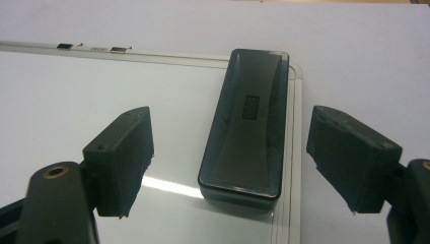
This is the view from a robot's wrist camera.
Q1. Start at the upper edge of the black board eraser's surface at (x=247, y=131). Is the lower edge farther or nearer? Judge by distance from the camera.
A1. nearer

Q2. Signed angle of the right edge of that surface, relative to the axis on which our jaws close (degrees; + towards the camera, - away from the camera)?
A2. 5

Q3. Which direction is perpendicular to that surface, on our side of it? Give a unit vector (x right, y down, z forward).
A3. [-0.08, -0.54, -0.84]

